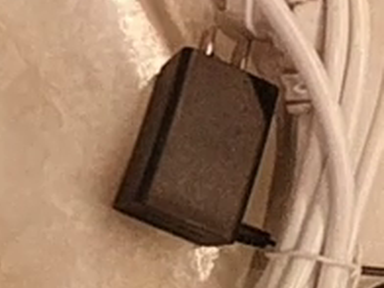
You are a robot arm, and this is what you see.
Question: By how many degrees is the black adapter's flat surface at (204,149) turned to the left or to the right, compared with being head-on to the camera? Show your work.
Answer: Normal (right, down, forward): x=0.32, y=-0.19, z=-0.93
Result: 20 deg to the right

